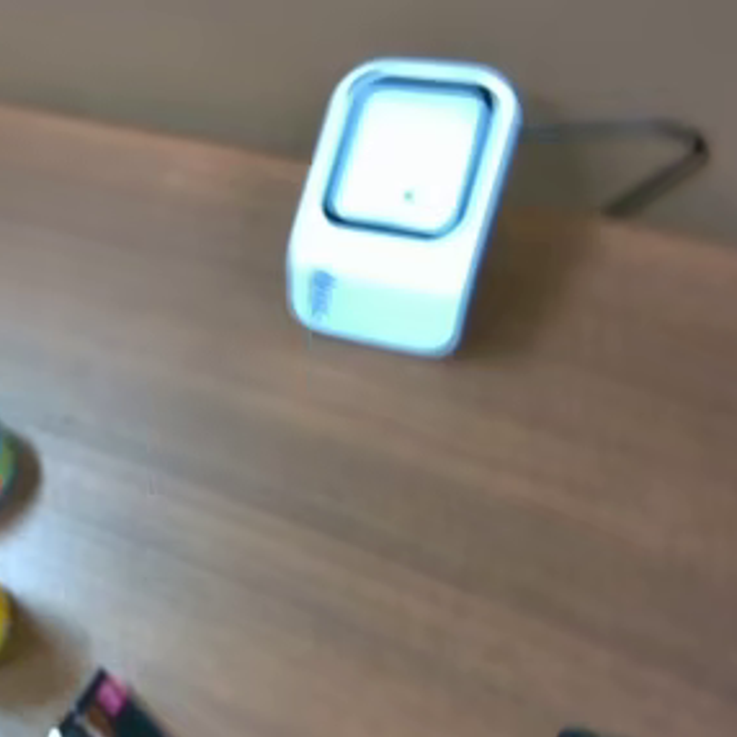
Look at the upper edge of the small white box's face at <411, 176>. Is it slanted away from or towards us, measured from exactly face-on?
away from us

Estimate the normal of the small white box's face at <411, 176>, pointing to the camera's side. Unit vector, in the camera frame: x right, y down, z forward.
x=-0.10, y=-0.26, z=-0.96

